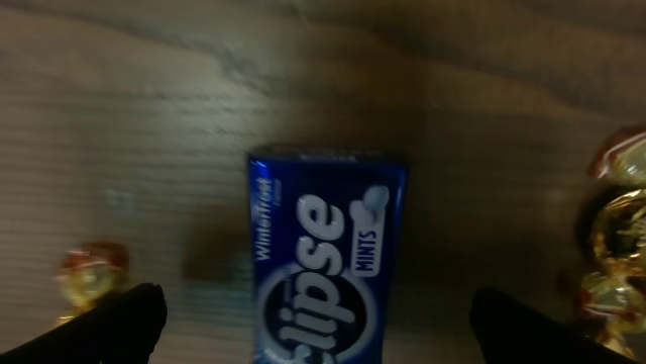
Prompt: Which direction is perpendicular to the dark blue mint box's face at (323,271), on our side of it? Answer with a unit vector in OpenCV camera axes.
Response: (-0.07, 0.22, -0.97)

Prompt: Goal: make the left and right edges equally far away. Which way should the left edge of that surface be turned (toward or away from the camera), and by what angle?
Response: Turn it toward the camera by 4 degrees

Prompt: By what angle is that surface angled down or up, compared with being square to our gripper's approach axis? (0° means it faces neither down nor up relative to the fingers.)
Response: Up by 15 degrees

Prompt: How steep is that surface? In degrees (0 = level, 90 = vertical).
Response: 3 degrees

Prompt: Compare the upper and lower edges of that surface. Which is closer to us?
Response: Upper

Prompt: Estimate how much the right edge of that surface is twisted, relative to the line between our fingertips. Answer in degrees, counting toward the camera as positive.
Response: 3

